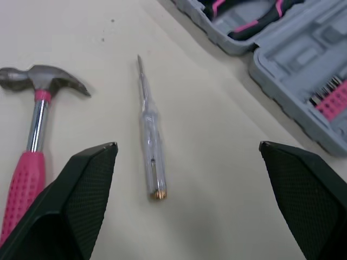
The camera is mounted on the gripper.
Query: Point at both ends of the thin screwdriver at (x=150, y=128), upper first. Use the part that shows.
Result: (x=141, y=55) and (x=159, y=199)
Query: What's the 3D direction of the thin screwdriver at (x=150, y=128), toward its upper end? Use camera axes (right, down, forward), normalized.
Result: x=-0.15, y=-0.91, z=0.39
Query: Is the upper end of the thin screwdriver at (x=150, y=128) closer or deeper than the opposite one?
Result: deeper
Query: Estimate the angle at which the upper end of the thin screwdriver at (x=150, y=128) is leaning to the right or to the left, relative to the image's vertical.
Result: left by 7°
